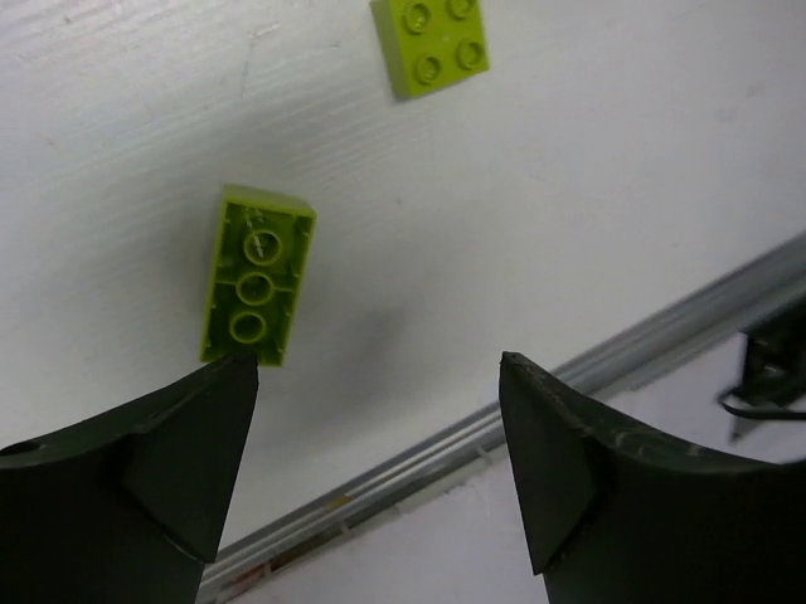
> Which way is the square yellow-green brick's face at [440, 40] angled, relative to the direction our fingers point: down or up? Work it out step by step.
Normal (right, down, forward): [0.33, 0.45, -0.83]
Fingers: [0.00, -0.77, 0.64]
Result: Up
